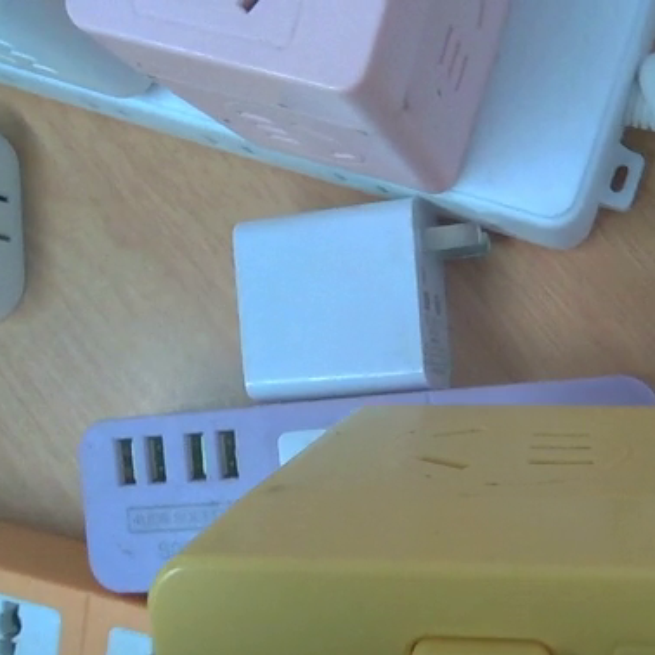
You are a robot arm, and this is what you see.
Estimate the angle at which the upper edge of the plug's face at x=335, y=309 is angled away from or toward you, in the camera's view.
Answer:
Away from me by 7°
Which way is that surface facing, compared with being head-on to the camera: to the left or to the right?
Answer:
To the left
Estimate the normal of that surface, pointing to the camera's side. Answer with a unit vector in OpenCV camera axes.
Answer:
x=-0.41, y=-0.09, z=-0.91
